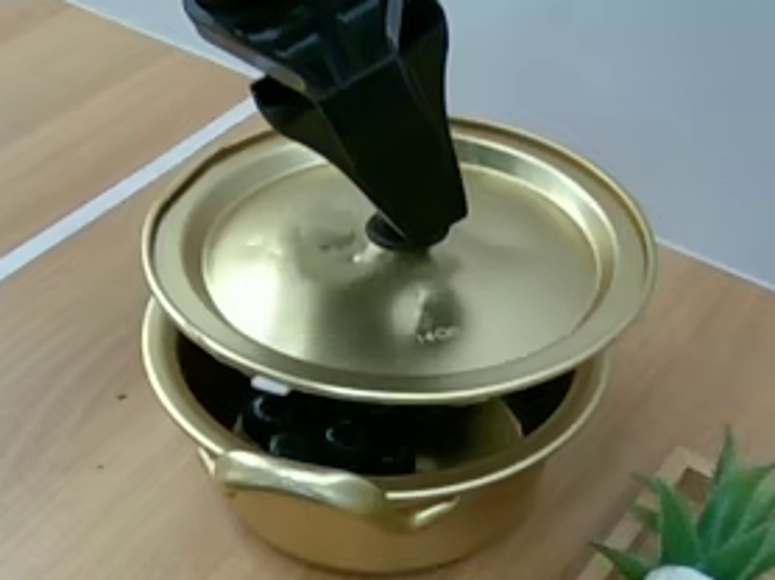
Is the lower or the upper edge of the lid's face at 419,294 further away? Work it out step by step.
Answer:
Normal (right, down, forward): x=0.06, y=-0.79, z=-0.61
Result: upper
